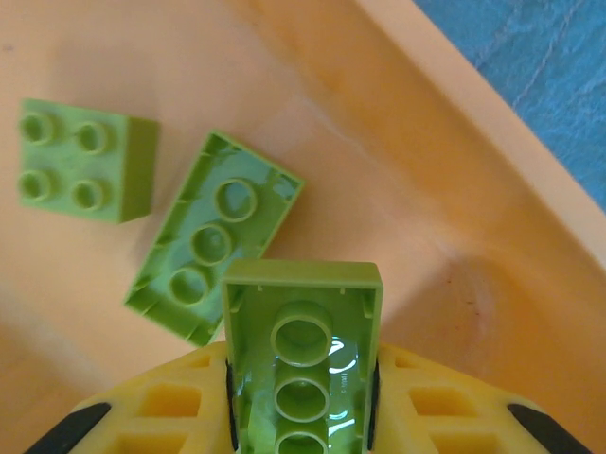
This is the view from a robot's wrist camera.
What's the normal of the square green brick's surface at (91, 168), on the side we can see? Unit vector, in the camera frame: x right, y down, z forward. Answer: [-0.05, 0.21, -0.98]
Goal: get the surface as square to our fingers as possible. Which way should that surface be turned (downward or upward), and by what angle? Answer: Turn it down by 14 deg.
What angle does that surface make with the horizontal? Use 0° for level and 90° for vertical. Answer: 3 deg.
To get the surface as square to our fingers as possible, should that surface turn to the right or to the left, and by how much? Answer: Turn it right by 2 deg.
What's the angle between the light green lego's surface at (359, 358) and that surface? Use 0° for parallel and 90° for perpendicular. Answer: 2 deg.
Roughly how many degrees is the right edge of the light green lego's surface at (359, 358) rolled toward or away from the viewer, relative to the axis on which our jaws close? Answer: Toward by 1 deg.
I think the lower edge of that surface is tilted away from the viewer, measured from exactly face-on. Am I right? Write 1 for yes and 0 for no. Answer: 1
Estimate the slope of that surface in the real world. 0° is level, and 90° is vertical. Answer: 5 deg.
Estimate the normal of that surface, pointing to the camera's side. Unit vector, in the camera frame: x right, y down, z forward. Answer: [-0.04, 0.24, -0.97]
